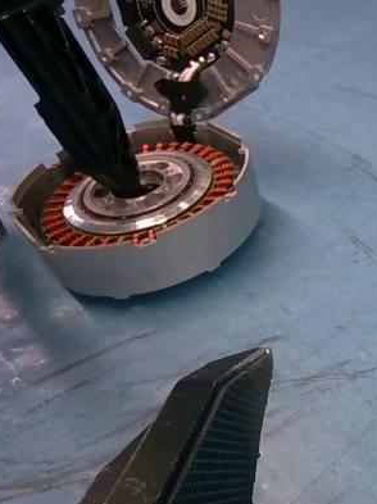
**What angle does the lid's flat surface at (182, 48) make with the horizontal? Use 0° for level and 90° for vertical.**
74 degrees

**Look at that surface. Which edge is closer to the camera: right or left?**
right

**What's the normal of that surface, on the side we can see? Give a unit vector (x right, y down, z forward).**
x=-0.20, y=0.43, z=-0.88

